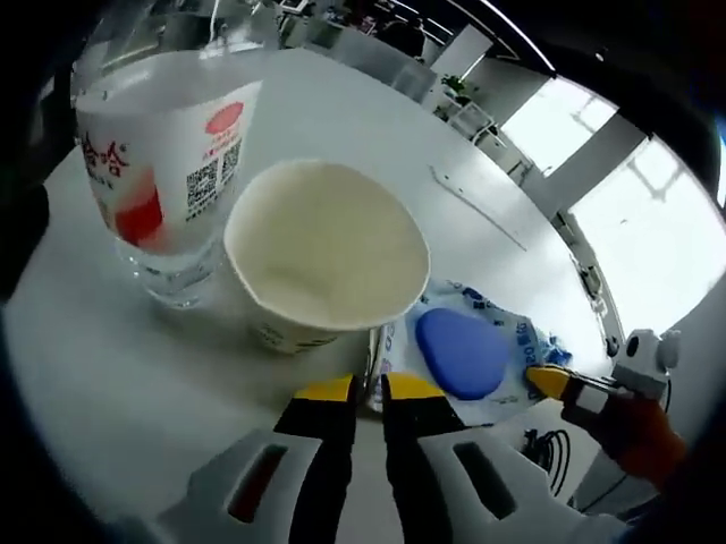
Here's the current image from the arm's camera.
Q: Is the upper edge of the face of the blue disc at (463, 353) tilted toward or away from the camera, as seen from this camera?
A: away
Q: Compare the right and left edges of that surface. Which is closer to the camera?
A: left
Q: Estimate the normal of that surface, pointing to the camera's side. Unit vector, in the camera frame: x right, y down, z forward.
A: x=0.46, y=-0.49, z=-0.74
